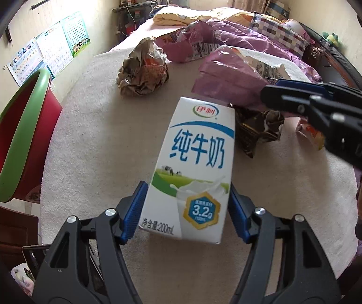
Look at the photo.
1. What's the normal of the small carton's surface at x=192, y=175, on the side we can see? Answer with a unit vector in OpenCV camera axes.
[0.02, -0.41, -0.91]
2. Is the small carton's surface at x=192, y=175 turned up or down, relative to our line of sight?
up
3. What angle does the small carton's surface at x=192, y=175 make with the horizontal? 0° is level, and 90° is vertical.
1°
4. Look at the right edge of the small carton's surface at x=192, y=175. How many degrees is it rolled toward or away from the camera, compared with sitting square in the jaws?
2° away
